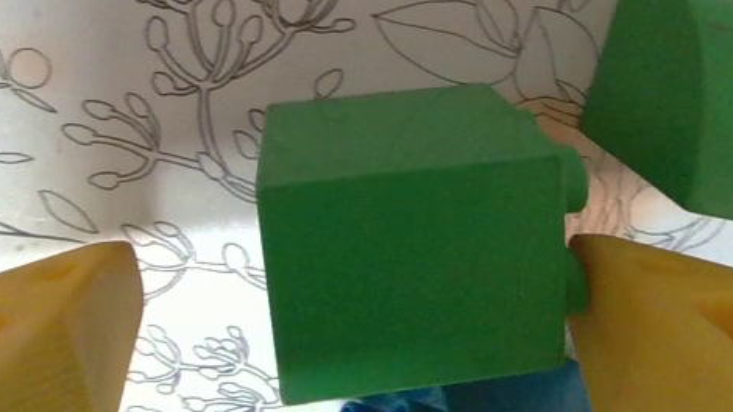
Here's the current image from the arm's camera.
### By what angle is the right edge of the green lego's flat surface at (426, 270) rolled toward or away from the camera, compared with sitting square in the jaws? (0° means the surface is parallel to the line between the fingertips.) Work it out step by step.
Normal (right, down, forward): [0.09, 0.40, -0.91]
Line between the fingertips: [1.00, -0.02, 0.03]
Result: away by 3 degrees

